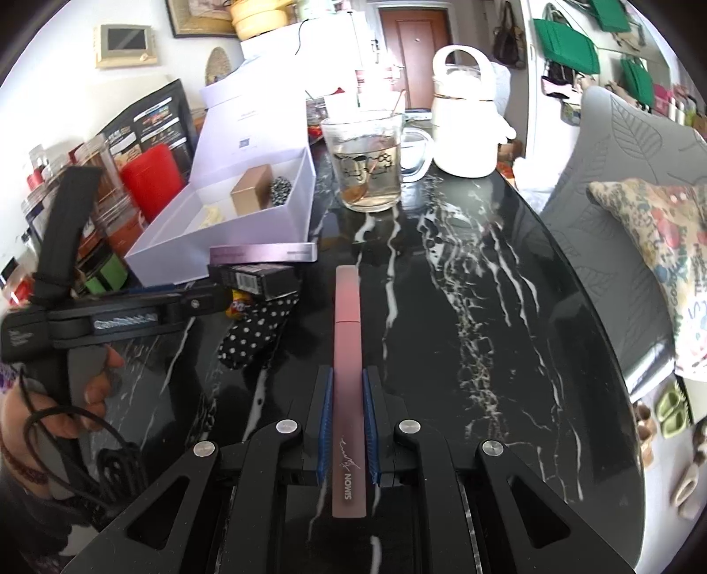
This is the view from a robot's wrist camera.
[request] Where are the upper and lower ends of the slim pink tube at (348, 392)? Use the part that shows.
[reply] (347, 265) and (349, 518)
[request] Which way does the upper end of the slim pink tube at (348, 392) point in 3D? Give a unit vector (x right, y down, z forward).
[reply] (-0.02, -0.77, 0.64)
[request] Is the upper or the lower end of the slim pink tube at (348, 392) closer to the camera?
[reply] Lower.
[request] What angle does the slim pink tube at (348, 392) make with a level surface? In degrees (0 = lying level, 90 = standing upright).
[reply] 6°.
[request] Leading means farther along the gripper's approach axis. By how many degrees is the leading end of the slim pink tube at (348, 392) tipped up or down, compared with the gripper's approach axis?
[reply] 38° up.
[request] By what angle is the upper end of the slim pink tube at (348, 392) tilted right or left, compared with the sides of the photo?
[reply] 1° left.
